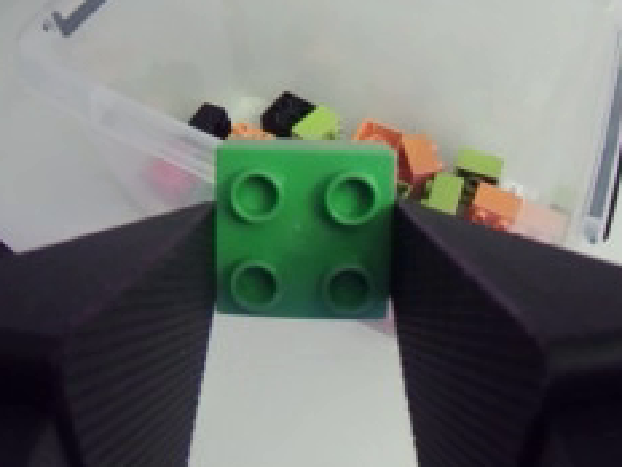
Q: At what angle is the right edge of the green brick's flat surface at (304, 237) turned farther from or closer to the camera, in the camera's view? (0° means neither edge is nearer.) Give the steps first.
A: Normal (right, down, forward): (-0.02, 0.25, -0.97)
Result: 2° closer
